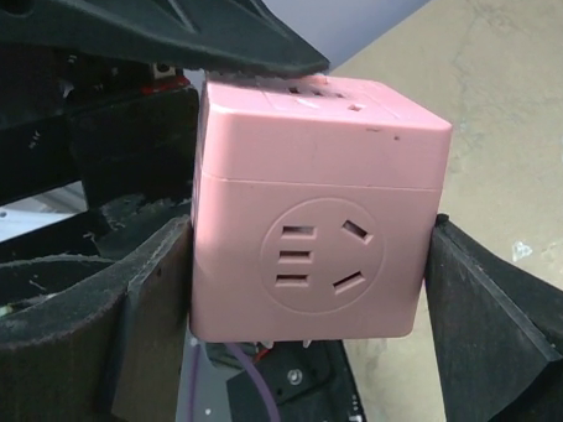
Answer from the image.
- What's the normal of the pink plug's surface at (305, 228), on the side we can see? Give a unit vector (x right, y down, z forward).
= [0.13, 0.36, -0.93]
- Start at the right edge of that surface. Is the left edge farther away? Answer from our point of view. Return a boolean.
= false
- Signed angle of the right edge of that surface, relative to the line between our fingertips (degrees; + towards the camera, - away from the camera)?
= -11
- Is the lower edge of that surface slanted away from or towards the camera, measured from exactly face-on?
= away from the camera
